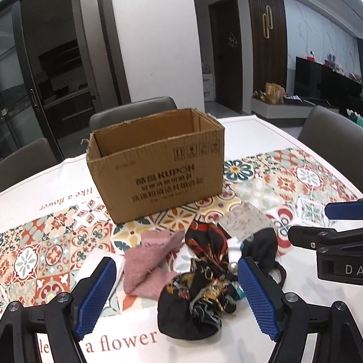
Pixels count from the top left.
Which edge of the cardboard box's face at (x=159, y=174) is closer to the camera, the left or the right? The left edge.
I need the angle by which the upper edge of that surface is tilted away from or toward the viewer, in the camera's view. Toward the viewer by 35°.
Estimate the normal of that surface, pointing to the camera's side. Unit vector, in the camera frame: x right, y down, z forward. x=0.31, y=0.58, z=-0.75
